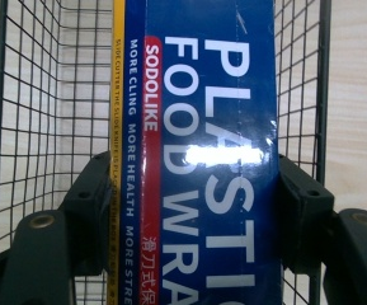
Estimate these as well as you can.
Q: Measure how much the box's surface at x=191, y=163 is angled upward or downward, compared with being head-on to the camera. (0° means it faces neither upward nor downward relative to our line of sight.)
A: up by 3 deg
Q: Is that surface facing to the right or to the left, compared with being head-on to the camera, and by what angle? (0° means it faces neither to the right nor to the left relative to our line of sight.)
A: right by 13 deg
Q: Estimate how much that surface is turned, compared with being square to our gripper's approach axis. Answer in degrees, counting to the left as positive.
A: -7
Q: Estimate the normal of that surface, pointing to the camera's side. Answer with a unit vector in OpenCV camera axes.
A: [0.19, -0.08, -0.98]
